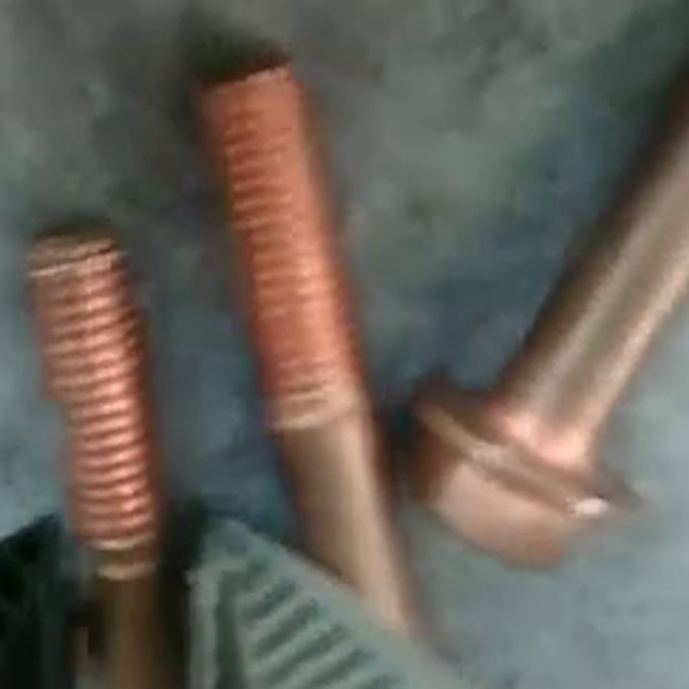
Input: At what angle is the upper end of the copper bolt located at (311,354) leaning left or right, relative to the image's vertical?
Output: 13 degrees left.
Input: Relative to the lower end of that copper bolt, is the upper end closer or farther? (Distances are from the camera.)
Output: Closer.
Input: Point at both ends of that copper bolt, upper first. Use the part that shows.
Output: (247,73) and (377,639)
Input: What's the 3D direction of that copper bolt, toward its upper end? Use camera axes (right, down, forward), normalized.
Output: (-0.20, -0.93, -0.31)
